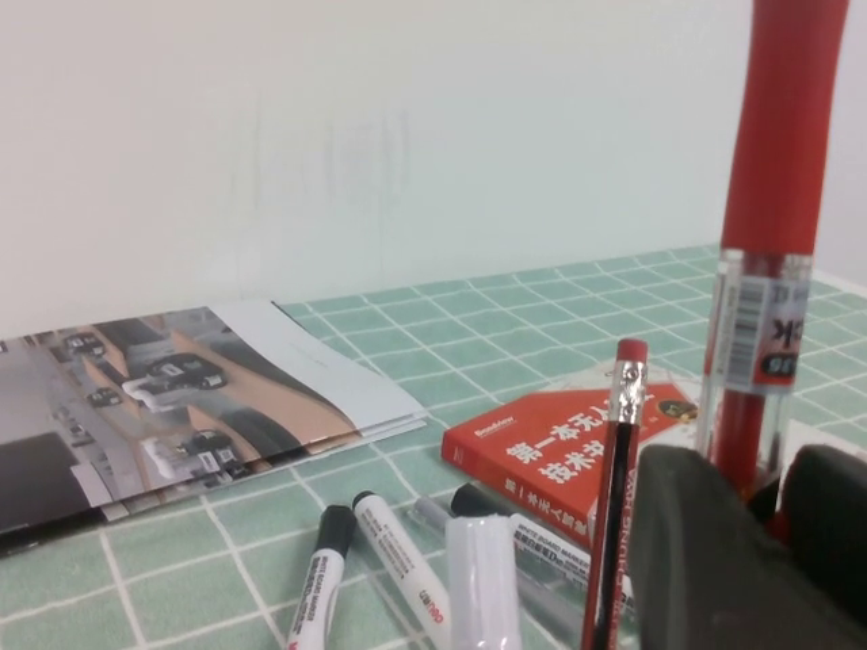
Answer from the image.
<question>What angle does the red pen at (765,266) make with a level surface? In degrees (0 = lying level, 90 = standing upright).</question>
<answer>77 deg</answer>
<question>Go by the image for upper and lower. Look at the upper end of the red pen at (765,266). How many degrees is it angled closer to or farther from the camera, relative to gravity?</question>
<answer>farther from the camera by 12 deg</answer>
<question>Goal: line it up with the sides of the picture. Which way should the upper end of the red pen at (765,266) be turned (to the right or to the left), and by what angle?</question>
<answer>turn it to the left by 8 deg</answer>
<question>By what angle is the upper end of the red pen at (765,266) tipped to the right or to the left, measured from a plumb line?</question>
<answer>to the left by 6 deg</answer>
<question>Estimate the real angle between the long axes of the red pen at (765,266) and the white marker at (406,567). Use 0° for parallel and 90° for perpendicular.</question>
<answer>79 deg</answer>
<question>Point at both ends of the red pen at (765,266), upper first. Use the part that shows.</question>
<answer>(803,0) and (731,513)</answer>
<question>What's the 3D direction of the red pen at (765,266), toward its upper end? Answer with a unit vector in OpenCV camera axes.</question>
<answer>(0.06, -0.98, -0.17)</answer>
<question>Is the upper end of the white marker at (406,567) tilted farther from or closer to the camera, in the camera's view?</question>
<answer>farther from the camera</answer>
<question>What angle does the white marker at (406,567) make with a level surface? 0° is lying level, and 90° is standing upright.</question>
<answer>1 deg</answer>
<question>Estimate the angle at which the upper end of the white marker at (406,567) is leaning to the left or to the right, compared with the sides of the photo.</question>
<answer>to the left by 32 deg</answer>
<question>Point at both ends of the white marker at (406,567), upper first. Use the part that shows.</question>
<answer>(359,493) and (455,645)</answer>
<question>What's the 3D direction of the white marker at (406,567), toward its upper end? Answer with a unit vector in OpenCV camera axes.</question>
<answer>(-0.42, -0.37, 0.83)</answer>
